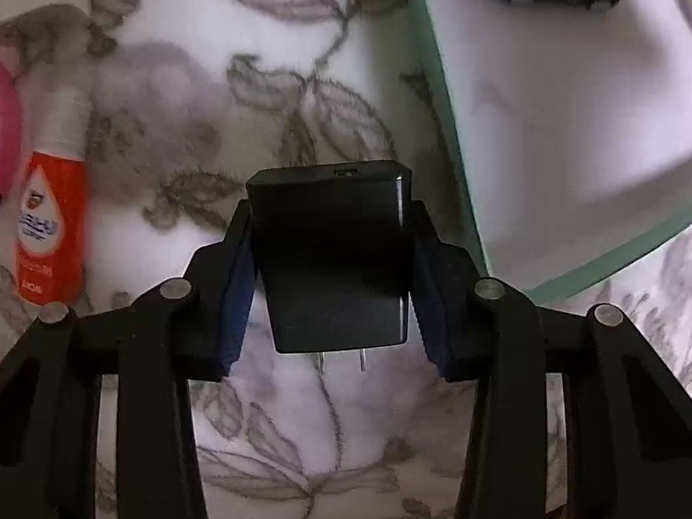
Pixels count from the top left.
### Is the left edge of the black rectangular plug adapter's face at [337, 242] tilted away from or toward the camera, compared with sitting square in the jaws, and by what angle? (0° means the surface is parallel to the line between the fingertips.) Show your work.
Normal (right, down, forward): x=0.07, y=0.21, z=-0.97
Line between the fingertips: x=1.00, y=-0.01, z=0.06
Result: Toward by 1 degree

